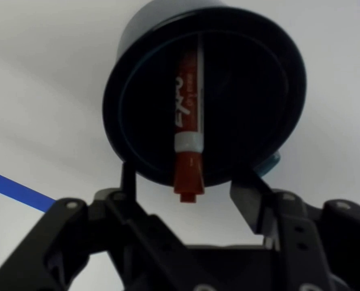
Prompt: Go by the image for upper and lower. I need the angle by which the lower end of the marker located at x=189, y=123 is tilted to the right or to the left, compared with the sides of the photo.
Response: To the left by 1°

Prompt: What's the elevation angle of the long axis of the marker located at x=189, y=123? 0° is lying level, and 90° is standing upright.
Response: 45°

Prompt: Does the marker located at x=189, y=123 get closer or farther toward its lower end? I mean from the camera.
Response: Closer

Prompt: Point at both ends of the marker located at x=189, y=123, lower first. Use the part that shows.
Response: x=188, y=202 and x=190, y=41

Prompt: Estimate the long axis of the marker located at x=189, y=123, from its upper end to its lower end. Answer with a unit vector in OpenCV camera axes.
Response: (-0.02, 0.98, -0.20)

